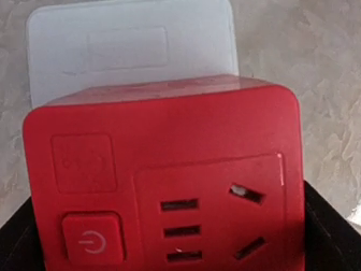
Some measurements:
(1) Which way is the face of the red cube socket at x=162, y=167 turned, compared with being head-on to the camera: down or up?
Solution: Down
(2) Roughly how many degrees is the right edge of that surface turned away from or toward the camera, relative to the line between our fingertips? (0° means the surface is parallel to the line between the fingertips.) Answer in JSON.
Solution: {"direction": "away", "degrees": 3}
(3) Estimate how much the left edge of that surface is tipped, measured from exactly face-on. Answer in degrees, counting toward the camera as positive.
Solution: 2
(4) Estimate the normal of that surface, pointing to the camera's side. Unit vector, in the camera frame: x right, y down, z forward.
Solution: [0.07, 0.19, -0.98]
